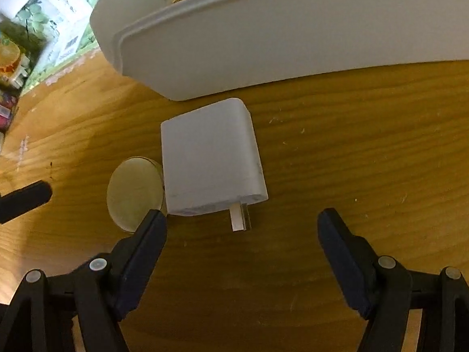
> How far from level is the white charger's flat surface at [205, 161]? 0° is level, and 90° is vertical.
1 degree
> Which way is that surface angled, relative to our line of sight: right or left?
left
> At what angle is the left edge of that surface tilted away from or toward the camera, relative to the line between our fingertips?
away from the camera by 16 degrees
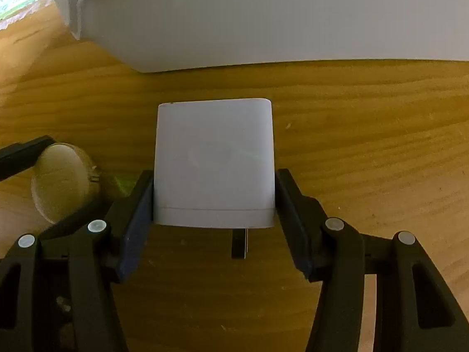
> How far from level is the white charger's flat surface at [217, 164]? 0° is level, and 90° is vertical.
1 degree
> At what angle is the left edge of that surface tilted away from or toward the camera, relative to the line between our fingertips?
away from the camera by 10 degrees
